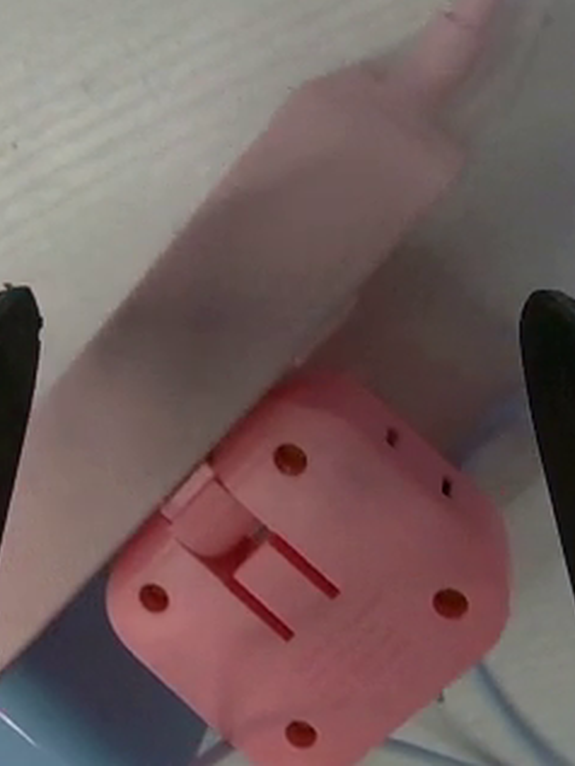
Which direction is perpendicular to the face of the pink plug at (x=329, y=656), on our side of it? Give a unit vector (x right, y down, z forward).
(-0.24, 0.36, -0.90)
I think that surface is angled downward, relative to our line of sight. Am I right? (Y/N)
Y
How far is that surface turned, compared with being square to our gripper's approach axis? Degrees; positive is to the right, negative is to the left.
-17
